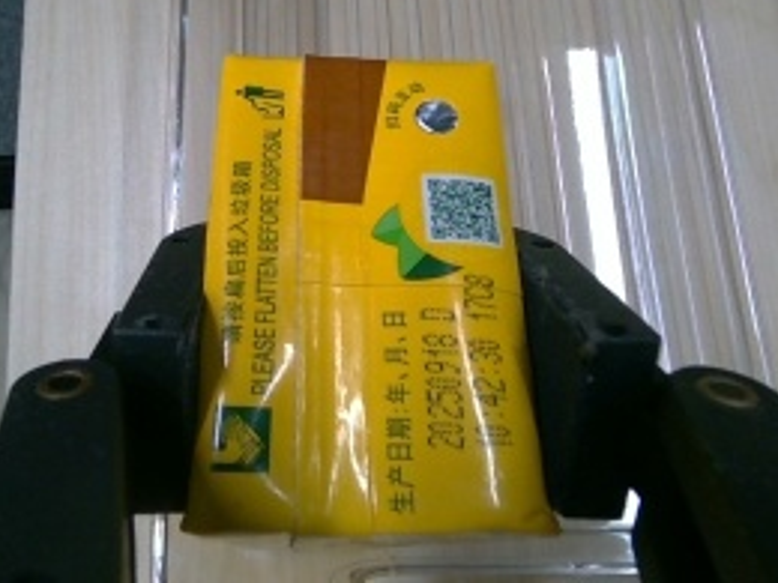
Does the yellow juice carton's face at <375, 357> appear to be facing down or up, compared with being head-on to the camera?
up
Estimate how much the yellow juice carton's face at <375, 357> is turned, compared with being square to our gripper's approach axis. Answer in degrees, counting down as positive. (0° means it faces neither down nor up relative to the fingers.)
-40
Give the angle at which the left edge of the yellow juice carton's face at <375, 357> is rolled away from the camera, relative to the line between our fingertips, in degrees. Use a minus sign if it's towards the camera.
-1
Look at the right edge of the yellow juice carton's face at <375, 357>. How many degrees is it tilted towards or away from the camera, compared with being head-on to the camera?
9° away from the camera
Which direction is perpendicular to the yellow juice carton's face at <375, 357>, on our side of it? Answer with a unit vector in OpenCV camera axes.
x=0.17, y=-0.28, z=-0.95
